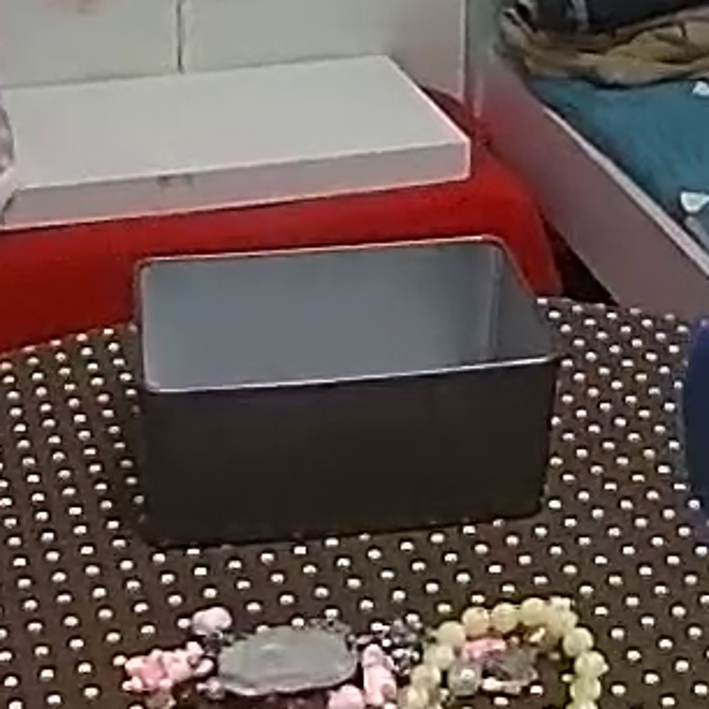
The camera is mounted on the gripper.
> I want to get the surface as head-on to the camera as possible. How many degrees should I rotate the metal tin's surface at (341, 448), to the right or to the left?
Turn it left by 11°.
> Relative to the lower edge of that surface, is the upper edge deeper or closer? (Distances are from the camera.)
Closer.
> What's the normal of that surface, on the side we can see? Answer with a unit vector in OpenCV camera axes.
[0.16, 0.52, -0.84]
